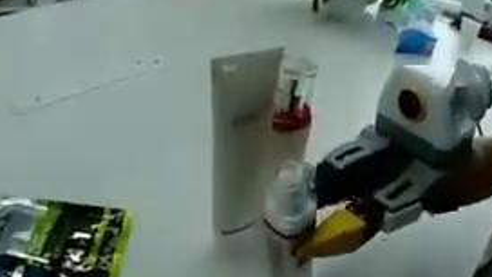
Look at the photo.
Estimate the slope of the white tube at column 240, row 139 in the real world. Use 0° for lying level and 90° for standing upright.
88 degrees
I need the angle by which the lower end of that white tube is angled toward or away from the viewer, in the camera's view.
36 degrees away from the viewer
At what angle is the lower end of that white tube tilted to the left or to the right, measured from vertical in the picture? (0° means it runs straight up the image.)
3 degrees to the left
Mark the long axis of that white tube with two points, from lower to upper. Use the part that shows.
column 234, row 235 and column 246, row 44
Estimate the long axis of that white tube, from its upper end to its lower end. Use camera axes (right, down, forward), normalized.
x=-0.06, y=0.84, z=0.54
